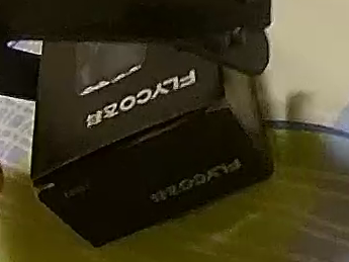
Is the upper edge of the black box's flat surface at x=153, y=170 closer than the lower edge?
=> yep
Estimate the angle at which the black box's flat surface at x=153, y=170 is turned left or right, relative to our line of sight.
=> right by 2 degrees
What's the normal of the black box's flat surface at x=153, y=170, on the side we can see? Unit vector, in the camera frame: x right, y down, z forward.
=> x=0.04, y=0.65, z=-0.76
